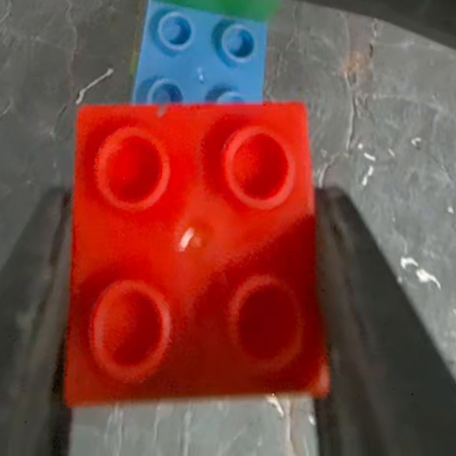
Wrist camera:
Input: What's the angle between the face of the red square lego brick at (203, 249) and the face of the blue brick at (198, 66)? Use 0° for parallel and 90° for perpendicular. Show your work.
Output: Normal (right, down, forward): (0.09, 0.01, -1.00)
Other normal: (0.16, -0.09, -0.98)
Result: 7 degrees
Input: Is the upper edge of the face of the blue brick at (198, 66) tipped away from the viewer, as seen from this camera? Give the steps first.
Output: Normal (right, down, forward): (0.16, -0.09, -0.98)
Result: Yes
